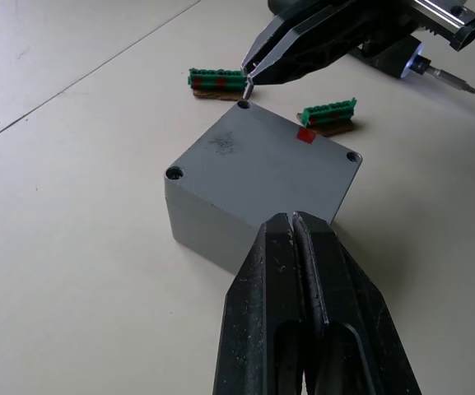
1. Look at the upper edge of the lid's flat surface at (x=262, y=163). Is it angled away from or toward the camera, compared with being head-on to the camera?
away from the camera
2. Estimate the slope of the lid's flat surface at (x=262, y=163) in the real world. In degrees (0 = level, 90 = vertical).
1°
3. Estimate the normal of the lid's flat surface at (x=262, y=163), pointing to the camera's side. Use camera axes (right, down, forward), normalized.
[0.09, -0.56, -0.82]
